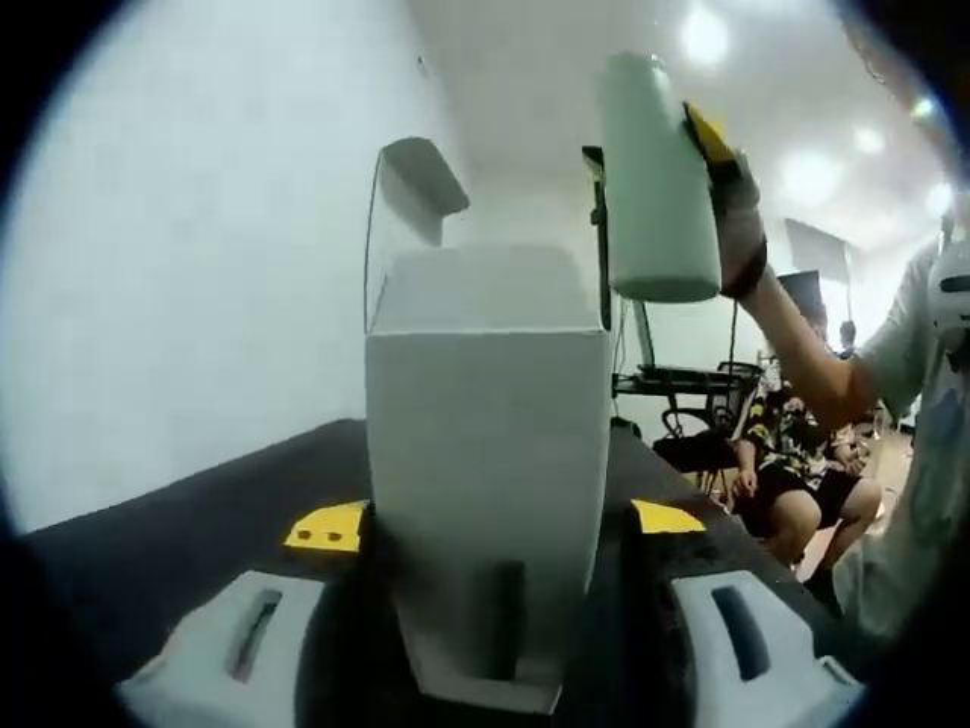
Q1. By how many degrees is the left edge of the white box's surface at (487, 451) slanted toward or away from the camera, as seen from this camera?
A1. 8 degrees away

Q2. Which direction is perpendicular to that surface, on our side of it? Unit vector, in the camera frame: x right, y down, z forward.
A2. (-0.13, 0.02, -0.99)

